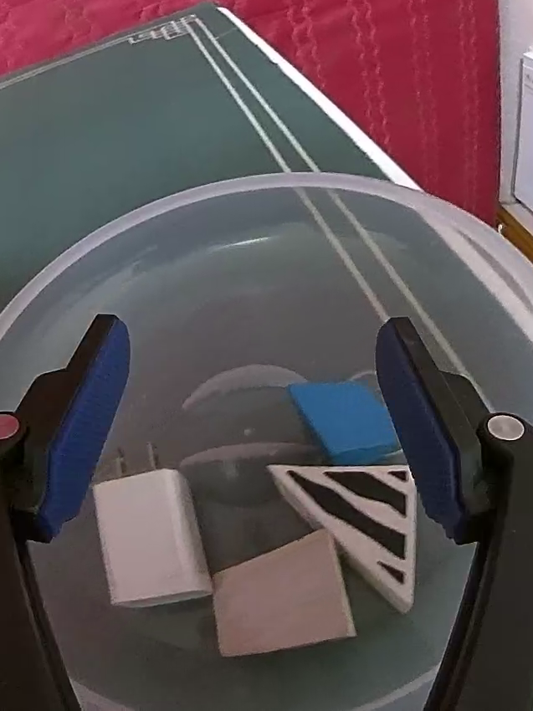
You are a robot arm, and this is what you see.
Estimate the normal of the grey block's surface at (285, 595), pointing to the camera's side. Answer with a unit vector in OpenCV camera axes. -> x=-0.77, y=-0.19, z=-0.60
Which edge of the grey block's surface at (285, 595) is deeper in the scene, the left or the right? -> left
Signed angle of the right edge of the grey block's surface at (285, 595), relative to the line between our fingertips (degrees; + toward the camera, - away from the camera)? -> 53
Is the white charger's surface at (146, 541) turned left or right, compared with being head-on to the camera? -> left
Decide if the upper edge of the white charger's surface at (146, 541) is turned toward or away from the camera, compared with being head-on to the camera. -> away
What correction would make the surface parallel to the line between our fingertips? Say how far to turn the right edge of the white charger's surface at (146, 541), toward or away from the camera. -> turn it 10° away from the camera
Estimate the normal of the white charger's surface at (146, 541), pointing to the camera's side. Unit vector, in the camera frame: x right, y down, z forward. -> x=-0.15, y=-0.51, z=-0.84
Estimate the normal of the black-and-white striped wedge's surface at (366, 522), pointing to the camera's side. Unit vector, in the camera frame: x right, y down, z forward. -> x=-0.18, y=-0.58, z=-0.79
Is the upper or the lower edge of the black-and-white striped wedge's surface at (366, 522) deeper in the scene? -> upper
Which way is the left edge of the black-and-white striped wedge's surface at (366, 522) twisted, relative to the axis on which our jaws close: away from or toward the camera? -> away
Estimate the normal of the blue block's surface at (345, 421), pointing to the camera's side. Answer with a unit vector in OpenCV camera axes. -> x=0.44, y=-0.73, z=-0.52
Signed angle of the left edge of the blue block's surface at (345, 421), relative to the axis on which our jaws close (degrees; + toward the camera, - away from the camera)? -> 25
